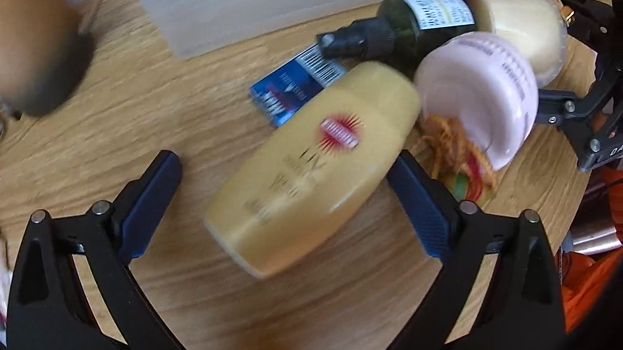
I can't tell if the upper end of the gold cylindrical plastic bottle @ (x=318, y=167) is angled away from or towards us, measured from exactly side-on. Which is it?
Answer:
away from us
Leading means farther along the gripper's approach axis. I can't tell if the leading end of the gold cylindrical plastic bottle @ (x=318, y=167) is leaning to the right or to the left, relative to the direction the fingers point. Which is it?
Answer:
to the right
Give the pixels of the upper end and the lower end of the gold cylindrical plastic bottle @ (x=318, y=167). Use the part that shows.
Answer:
(x=400, y=72) and (x=228, y=253)
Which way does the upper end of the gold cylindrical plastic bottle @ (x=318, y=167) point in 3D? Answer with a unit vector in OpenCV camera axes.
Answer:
[0.67, -0.71, 0.19]
